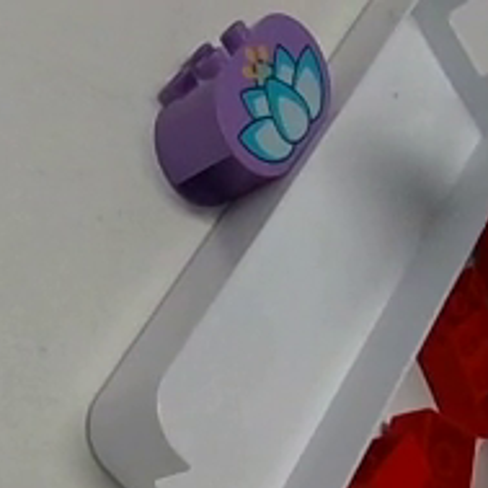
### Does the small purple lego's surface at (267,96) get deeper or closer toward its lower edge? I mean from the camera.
Closer

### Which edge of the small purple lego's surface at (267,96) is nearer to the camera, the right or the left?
The left edge

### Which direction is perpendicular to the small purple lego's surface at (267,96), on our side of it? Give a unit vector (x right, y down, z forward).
[0.67, -0.28, -0.69]

